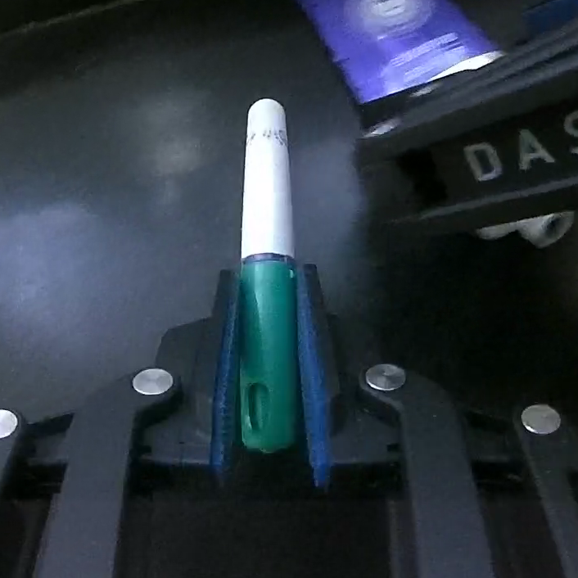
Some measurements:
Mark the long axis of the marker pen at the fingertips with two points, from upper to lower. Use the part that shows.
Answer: x=264, y=99 and x=272, y=452
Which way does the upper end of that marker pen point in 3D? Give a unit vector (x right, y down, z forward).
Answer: [-0.04, -0.86, 0.50]
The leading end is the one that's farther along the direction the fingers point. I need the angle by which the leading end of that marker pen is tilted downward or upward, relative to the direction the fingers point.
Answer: Up by 30 deg.
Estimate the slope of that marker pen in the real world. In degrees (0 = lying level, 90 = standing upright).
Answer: 12 deg.
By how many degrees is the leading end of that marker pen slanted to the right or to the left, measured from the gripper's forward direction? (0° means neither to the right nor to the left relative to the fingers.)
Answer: 0 deg.
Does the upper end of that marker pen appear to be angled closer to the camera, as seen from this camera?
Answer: No.
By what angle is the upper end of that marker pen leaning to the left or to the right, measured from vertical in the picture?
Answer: Left by 1 deg.
